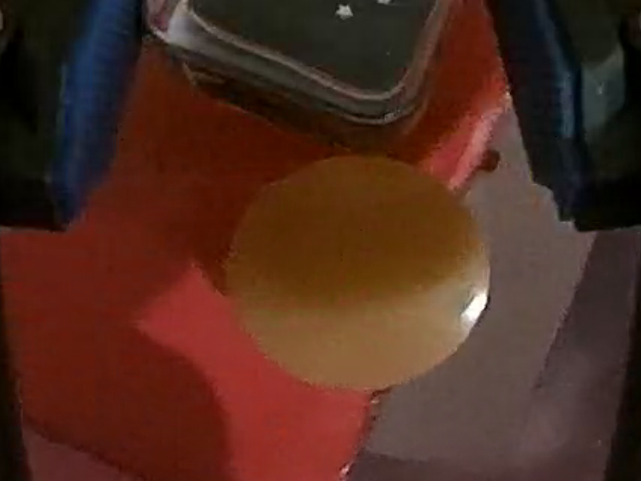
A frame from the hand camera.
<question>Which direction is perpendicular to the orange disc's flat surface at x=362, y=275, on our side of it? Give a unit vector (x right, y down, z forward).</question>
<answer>[-0.10, 0.19, -0.98]</answer>
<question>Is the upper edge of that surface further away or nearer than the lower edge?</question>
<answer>nearer</answer>
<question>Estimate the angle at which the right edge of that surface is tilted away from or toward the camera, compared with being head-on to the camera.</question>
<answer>toward by 4°</answer>
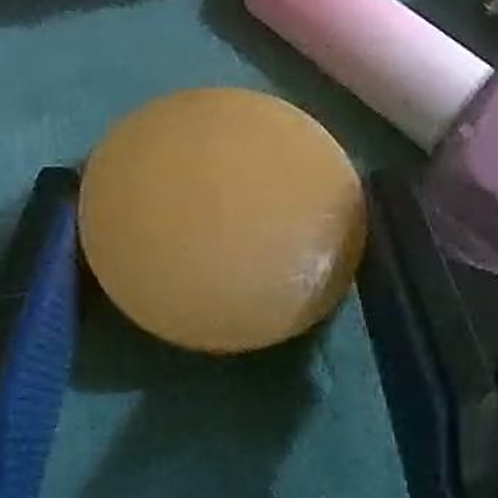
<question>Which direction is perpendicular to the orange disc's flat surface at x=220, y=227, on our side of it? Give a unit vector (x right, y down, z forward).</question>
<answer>[0.13, -0.29, -0.95]</answer>
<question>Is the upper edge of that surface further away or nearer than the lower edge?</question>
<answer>further away</answer>
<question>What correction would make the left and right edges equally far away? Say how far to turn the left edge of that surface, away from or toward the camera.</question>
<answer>turn it away from the camera by 6°</answer>
